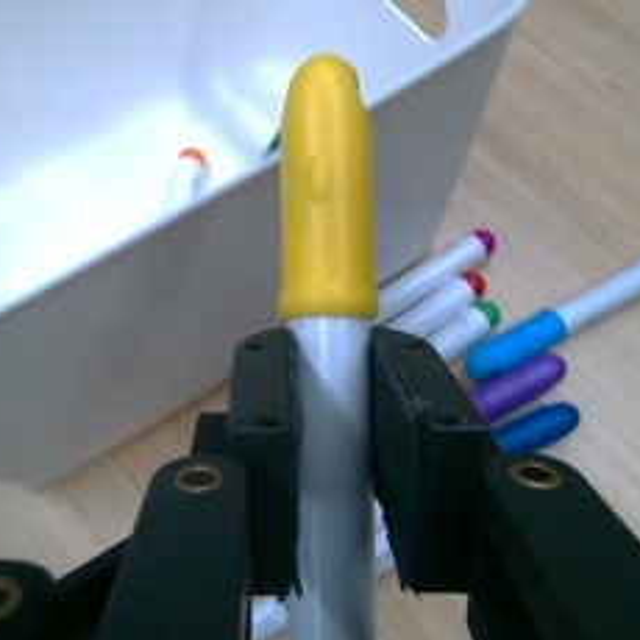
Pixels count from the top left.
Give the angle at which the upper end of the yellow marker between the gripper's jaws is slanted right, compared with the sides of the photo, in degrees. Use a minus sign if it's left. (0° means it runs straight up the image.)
-1

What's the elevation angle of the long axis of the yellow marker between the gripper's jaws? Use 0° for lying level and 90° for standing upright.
16°

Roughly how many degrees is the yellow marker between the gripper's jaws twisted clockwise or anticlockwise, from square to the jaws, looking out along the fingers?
anticlockwise by 1°

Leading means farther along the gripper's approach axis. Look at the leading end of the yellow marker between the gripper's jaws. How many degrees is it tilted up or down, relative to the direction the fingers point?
up by 66°

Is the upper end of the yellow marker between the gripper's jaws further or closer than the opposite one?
further

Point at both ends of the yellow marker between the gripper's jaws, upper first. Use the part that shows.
(325, 54) and (330, 319)

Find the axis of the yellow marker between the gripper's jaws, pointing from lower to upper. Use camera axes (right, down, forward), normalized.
x=-0.02, y=-0.99, z=0.12

